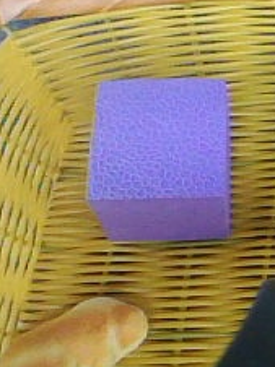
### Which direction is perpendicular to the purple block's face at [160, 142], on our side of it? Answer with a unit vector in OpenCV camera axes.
(-0.15, -0.40, -0.90)

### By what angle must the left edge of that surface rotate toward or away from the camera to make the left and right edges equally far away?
Turn it toward the camera by 8°.

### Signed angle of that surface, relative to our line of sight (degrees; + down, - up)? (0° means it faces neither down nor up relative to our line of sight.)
-27

